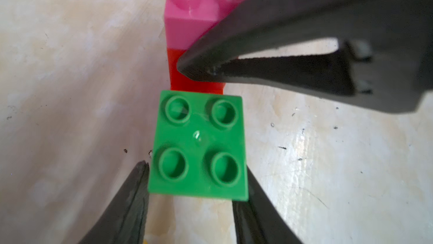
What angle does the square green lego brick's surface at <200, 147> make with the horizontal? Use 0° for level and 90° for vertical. 4°
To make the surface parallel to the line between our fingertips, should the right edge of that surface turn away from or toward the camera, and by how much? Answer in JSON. {"turn": "toward", "degrees": 1}
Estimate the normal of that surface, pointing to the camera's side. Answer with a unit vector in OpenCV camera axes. [0.16, -0.16, -0.97]
